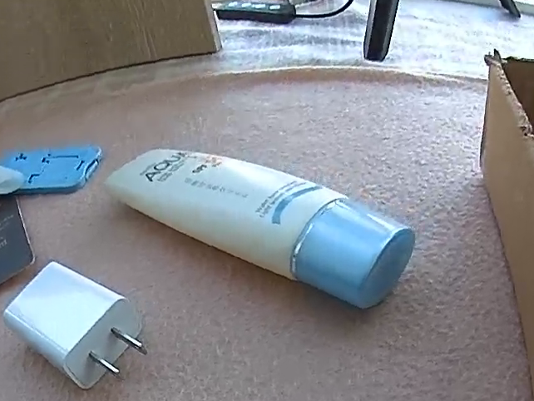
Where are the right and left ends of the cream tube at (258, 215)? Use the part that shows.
(401, 279) and (110, 166)
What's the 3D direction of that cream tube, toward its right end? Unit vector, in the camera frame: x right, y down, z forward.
[0.78, 0.29, -0.56]
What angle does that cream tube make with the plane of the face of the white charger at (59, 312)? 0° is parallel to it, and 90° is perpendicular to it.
1°
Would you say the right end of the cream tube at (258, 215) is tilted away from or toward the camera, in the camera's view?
toward the camera
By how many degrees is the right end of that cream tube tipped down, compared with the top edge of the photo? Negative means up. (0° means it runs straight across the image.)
21
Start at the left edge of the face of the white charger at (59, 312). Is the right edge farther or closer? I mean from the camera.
closer
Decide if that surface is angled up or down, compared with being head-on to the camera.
up
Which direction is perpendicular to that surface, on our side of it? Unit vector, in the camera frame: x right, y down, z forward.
[-0.16, -0.75, -0.64]
